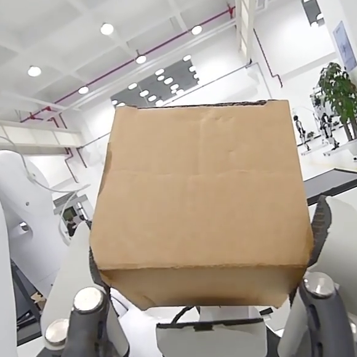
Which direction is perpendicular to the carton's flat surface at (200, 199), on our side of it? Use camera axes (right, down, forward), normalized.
[-0.15, -0.54, -0.83]
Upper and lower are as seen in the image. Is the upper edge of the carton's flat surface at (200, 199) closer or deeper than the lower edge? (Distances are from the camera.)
deeper
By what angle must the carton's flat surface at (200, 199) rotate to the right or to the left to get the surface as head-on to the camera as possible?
turn it 6 degrees right
